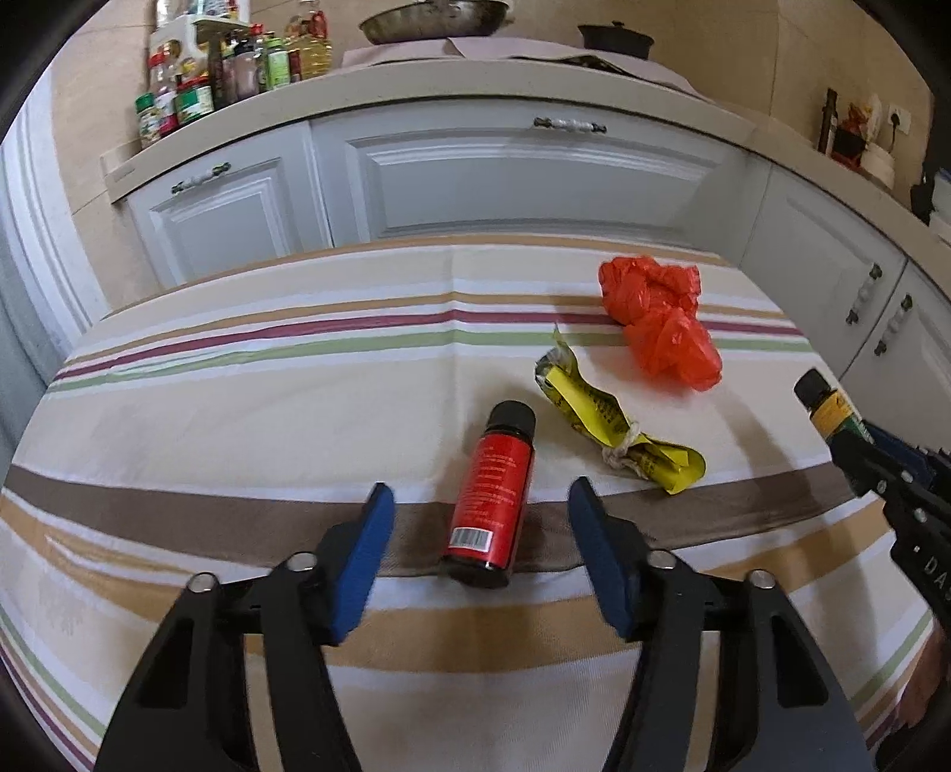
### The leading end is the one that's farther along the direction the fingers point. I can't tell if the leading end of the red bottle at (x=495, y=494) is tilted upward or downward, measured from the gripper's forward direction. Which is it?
Up.

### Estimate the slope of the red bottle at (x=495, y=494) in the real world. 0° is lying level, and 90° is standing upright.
5 degrees.

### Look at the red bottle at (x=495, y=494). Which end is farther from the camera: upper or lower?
Upper.

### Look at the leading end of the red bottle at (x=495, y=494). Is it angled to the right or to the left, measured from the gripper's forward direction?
Right.

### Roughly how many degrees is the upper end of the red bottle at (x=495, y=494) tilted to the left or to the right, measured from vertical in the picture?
13 degrees right.

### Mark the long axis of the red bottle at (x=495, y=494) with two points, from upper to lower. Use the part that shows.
(x=515, y=401) and (x=473, y=586)

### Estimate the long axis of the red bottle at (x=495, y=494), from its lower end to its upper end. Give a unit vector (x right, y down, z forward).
[0.22, -0.65, 0.73]

